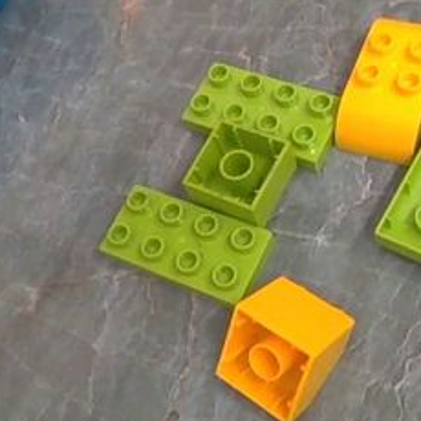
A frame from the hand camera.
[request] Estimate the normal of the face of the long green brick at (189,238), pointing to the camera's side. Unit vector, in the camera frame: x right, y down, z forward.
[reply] x=-0.26, y=-0.43, z=-0.87
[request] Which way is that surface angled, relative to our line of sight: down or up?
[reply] up
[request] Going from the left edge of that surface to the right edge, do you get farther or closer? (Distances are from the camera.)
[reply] closer
